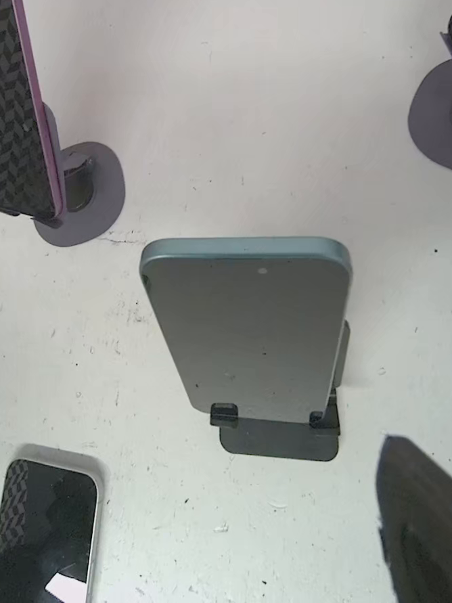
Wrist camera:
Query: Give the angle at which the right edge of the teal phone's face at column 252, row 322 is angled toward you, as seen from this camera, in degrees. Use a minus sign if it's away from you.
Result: 1
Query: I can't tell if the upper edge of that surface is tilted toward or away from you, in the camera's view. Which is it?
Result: toward
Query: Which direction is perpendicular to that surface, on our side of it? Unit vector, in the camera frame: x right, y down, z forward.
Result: (-0.04, 0.87, -0.50)
